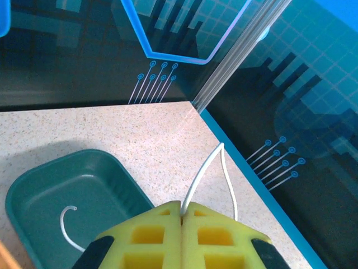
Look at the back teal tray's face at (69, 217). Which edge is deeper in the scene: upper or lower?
Upper.
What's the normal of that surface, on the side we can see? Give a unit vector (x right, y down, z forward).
x=0.49, y=-0.61, z=-0.62
